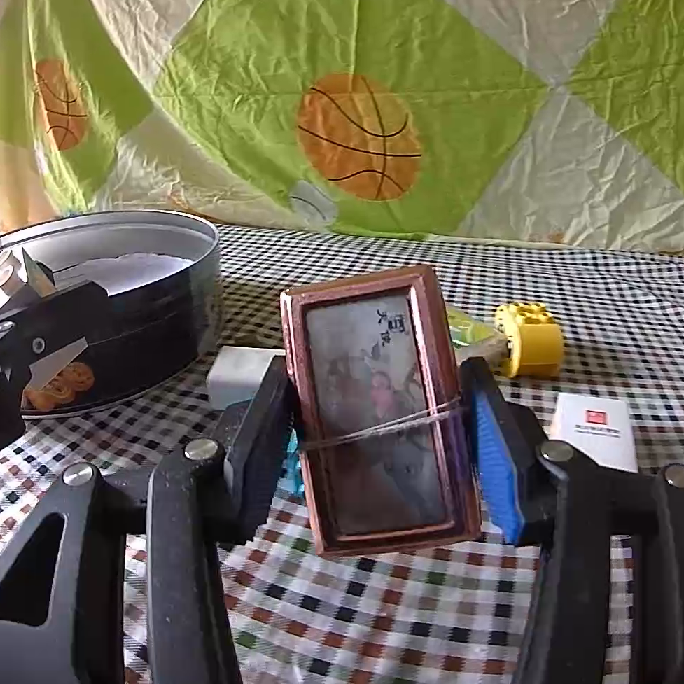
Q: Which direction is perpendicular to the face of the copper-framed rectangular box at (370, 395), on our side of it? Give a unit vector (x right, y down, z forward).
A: [-0.20, -0.15, -0.97]
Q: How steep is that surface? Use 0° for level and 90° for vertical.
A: 52°.
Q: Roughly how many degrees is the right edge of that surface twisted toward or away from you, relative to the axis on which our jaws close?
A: 7° toward.
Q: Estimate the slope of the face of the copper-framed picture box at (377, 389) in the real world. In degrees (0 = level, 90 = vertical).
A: 52°.
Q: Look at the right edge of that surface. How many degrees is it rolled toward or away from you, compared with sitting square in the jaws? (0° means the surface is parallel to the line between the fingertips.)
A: 7° toward.
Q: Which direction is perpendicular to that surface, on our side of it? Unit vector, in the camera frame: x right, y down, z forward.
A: [-0.20, -0.16, -0.97]
